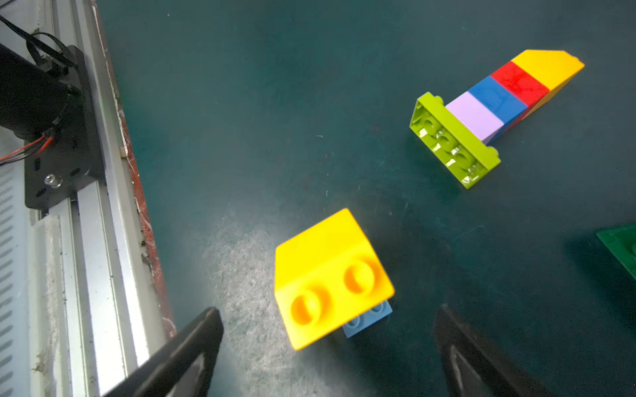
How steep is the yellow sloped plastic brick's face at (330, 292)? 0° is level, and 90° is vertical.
1°
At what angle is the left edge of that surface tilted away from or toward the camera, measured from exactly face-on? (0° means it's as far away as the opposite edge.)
Away from the camera by 6°
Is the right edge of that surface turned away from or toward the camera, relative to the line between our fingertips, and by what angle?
Toward the camera by 8°
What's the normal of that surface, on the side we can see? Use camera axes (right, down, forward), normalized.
x=-0.15, y=-0.32, z=-0.93
